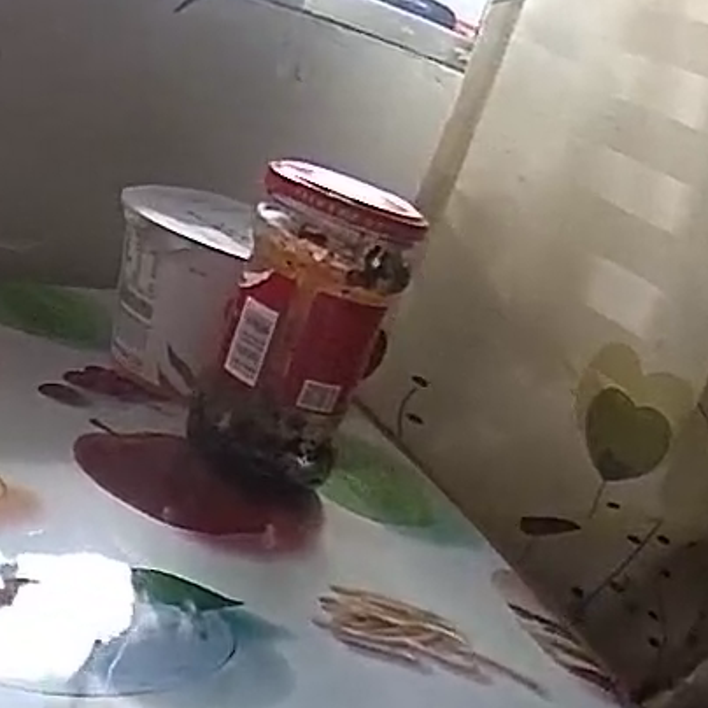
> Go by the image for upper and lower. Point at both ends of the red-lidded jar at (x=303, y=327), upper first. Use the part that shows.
(x=359, y=179) and (x=244, y=477)
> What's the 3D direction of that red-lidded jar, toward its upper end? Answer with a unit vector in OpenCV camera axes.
x=0.39, y=-0.88, z=-0.27
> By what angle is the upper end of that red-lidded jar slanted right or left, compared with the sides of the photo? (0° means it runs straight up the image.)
right by 21°
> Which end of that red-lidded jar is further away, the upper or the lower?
lower
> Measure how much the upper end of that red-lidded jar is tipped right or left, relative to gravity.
right by 1°
